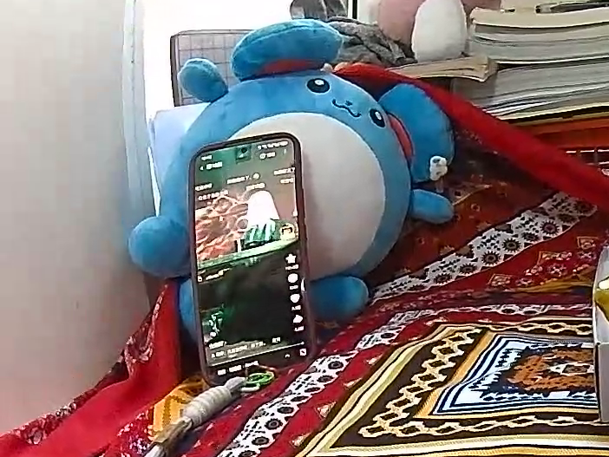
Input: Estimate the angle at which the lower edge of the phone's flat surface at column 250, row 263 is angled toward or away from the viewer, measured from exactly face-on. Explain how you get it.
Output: Normal (right, down, forward): [0.02, -0.32, -0.95]
Result: Toward by 16°.
